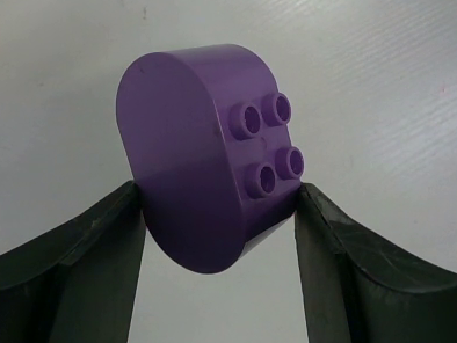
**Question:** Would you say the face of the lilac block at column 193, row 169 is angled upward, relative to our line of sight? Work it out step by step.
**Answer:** Normal (right, down, forward): x=-0.58, y=0.31, z=-0.76
Result: no

